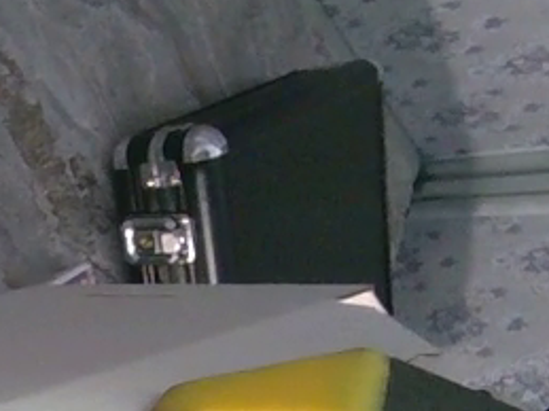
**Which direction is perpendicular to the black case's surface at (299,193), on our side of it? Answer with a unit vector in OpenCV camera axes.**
[0.88, -0.01, -0.47]

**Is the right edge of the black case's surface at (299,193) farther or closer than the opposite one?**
farther

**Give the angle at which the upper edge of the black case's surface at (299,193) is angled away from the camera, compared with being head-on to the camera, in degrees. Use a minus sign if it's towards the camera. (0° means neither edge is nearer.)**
1

